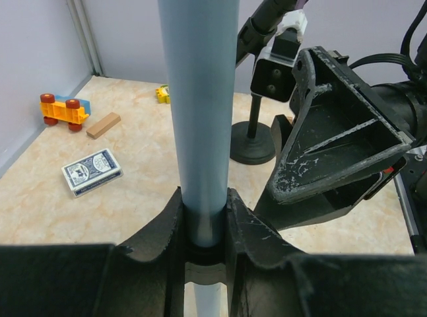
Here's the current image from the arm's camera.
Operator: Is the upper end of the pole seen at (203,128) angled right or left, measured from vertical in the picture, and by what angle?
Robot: 0°
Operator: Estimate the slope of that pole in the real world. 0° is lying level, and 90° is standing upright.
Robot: 86°
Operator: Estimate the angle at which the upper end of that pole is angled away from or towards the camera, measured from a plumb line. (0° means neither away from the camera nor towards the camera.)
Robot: 4° away from the camera
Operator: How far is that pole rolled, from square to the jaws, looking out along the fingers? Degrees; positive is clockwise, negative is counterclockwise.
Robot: 0
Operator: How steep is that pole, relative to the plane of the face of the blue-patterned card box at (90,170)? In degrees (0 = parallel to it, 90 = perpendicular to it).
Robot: 86°
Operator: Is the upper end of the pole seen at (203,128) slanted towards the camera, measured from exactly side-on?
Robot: Yes
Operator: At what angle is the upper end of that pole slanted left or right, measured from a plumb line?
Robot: 1° right
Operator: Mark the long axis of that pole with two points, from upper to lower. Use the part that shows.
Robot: (202,0) and (203,247)
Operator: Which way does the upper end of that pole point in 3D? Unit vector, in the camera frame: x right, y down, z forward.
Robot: (0.02, -0.73, -0.68)
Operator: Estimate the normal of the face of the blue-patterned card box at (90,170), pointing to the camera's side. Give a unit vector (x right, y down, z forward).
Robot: (0.02, -0.67, -0.74)
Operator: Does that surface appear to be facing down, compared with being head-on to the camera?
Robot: No
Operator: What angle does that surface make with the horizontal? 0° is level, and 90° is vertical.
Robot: 1°
